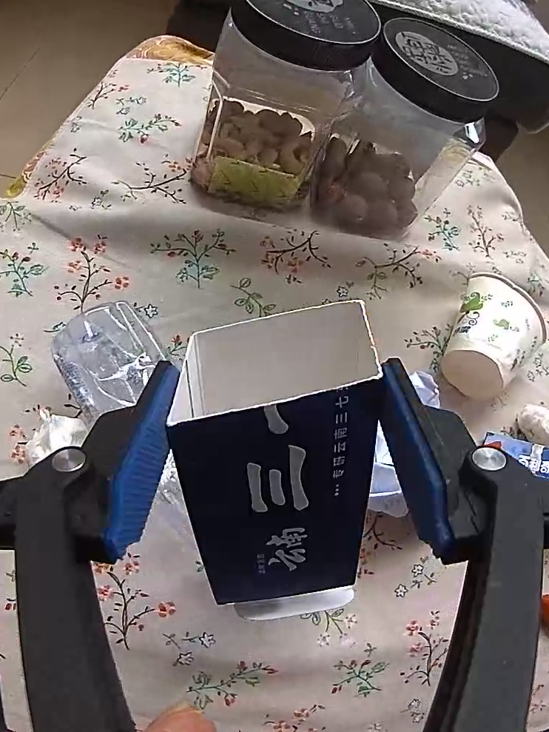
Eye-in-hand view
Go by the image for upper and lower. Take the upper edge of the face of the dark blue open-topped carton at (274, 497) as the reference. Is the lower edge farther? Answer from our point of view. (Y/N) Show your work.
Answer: Normal (right, down, forward): [0.15, 0.56, -0.81]
Result: Y
